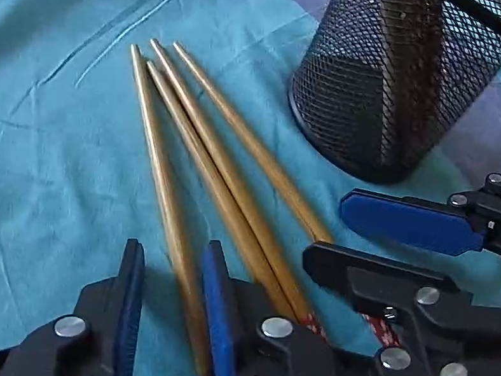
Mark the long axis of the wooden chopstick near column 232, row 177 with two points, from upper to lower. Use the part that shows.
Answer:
column 152, row 39 and column 307, row 317
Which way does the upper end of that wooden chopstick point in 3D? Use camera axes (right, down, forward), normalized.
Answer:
(-0.47, -0.82, 0.34)
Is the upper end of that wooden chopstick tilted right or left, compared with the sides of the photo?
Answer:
Left.
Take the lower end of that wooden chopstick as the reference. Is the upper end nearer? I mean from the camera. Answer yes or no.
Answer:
No.
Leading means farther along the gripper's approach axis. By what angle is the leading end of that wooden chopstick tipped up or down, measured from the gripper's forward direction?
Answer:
42 degrees up.
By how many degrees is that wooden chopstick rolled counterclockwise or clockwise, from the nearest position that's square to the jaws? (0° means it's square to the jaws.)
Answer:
32 degrees counterclockwise.
